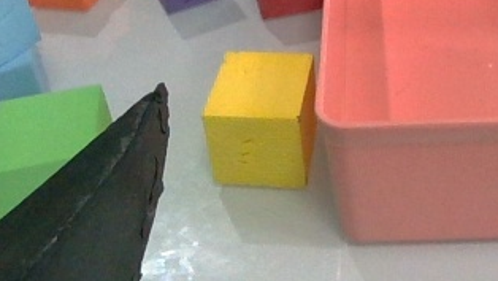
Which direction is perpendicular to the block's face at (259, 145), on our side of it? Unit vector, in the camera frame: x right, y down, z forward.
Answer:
[-0.20, 0.72, -0.66]
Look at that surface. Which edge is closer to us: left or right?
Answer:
right
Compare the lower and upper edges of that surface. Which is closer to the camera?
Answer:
upper
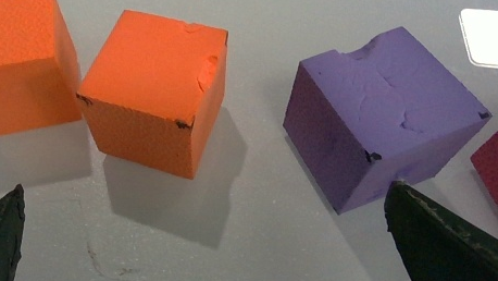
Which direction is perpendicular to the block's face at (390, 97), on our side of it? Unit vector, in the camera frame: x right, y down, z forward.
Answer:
[0.05, -0.50, -0.87]
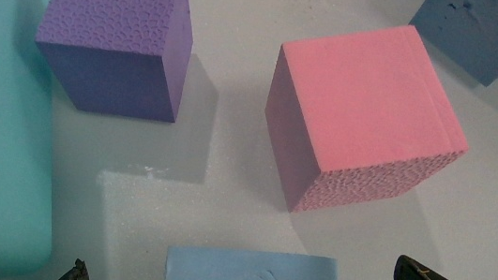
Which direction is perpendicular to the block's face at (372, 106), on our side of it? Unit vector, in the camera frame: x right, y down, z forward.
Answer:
[0.07, -0.44, -0.89]
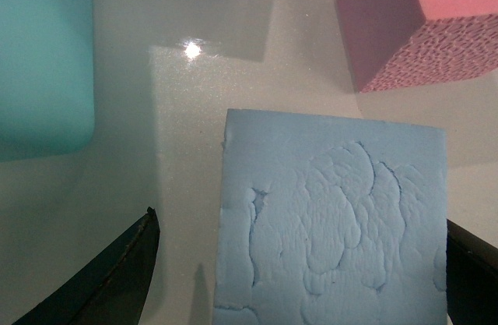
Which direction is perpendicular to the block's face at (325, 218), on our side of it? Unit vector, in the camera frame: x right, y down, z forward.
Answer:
[0.00, -0.12, -0.99]
